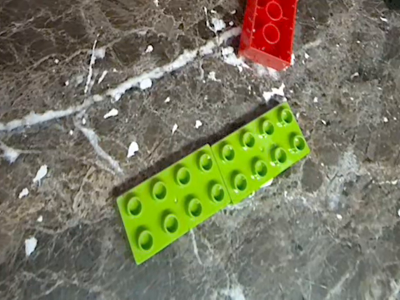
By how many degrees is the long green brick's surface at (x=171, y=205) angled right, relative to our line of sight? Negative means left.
16
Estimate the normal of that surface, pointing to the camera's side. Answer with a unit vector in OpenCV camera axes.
(0.32, -0.11, -0.94)
